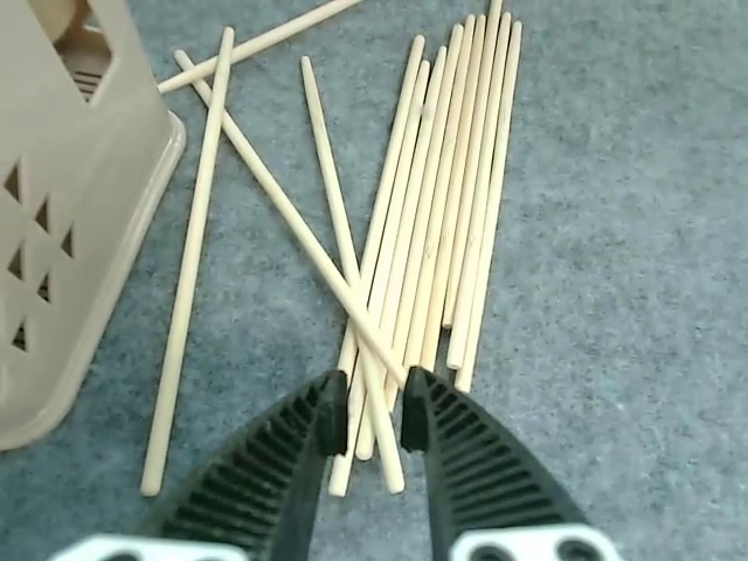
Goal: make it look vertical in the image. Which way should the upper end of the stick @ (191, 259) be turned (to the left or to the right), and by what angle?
turn it left by 10 degrees

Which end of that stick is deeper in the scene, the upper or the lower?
upper

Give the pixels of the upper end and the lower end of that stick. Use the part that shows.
(230, 27) and (149, 496)

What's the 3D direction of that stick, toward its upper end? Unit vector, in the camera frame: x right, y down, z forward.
[0.01, -0.91, 0.42]

